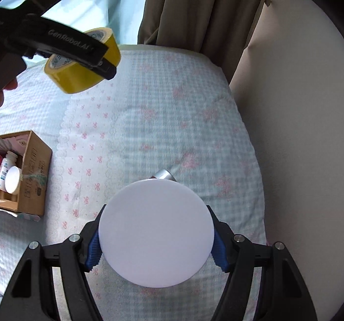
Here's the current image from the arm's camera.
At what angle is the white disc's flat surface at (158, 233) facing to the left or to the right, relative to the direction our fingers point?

0 deg

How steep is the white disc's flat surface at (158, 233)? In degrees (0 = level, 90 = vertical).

5 deg

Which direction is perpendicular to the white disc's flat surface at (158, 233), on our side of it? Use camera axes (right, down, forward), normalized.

(0.10, -0.33, -0.94)

